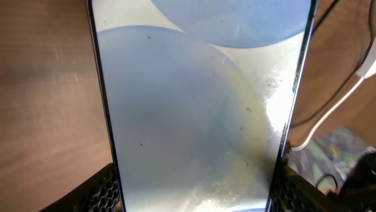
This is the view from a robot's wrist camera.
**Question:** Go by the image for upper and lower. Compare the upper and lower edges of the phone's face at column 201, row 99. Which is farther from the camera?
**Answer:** Lower.

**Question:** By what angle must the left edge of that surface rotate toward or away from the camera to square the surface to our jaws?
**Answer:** Turn it away from the camera by 1°.

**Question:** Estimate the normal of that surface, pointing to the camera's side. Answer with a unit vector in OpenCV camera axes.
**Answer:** (0.00, 0.35, -0.94)

